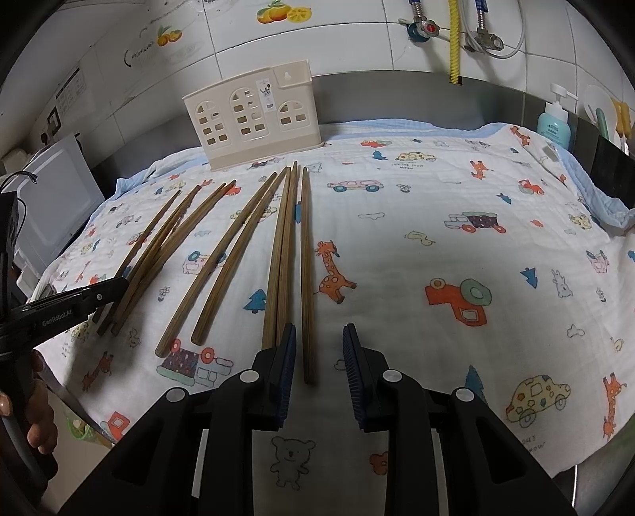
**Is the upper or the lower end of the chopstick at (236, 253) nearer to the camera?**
the lower end

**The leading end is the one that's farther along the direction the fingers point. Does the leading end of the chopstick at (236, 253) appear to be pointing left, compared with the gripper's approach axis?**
no

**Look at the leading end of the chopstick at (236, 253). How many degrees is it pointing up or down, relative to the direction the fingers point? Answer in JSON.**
{"direction": "up", "degrees": 35}

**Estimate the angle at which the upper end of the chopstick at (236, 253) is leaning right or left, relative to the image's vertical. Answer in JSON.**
{"direction": "right", "degrees": 27}

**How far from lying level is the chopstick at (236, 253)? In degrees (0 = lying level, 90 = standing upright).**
1 deg

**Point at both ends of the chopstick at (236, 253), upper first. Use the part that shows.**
(286, 166) and (195, 344)

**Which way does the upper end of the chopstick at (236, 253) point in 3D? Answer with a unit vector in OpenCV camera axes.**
[0.16, -0.72, 0.68]

